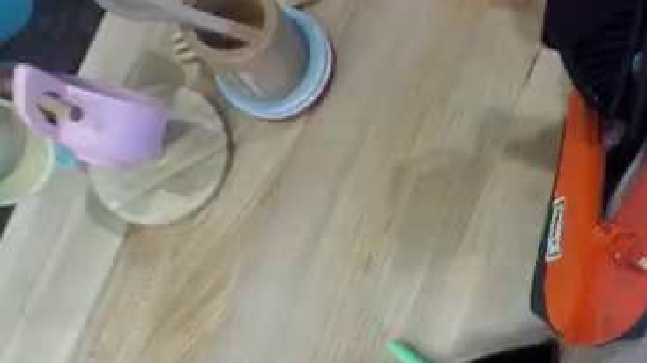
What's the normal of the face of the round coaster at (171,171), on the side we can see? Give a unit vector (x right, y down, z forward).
(-0.39, -0.27, -0.88)
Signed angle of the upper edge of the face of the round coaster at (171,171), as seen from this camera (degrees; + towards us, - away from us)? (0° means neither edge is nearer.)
-19
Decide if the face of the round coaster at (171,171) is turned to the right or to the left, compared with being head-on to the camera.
To the left.
